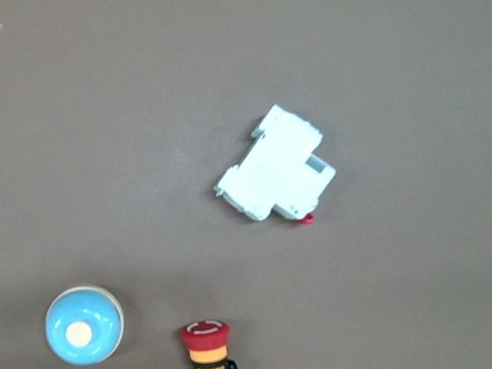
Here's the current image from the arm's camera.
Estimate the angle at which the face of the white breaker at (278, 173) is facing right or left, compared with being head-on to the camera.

11° right

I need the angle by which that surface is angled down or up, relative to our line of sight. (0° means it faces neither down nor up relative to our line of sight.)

4° up

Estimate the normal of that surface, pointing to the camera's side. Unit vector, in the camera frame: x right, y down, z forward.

[0.14, -0.05, -0.99]

